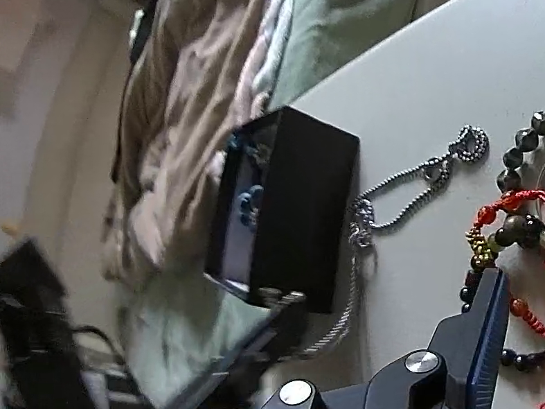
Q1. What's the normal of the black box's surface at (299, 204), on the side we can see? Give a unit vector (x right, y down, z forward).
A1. (0.41, 0.00, -0.91)

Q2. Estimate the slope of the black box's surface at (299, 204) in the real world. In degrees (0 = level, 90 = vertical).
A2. 87 deg

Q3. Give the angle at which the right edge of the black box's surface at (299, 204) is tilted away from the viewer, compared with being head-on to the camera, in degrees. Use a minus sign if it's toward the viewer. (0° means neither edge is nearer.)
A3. 28

